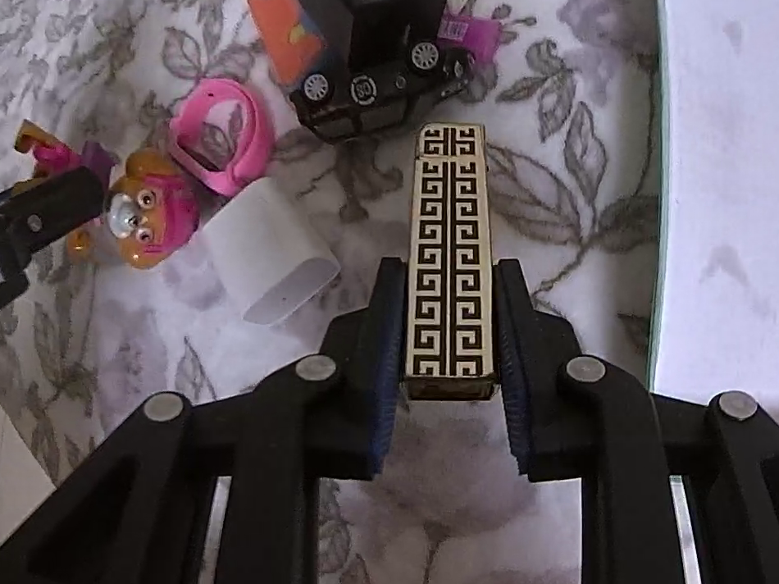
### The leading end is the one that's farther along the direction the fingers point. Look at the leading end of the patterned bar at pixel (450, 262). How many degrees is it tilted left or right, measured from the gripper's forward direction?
0°

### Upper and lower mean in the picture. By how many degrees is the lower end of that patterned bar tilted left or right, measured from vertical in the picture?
Right by 1°

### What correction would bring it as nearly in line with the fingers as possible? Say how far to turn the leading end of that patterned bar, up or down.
Turn it down by 27°

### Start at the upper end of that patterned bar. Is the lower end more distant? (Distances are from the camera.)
No

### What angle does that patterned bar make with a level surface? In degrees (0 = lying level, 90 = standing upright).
23°

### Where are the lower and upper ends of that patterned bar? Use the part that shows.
(451, 399) and (448, 124)

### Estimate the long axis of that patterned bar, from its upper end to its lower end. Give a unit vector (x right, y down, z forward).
(-0.07, 0.86, -0.51)

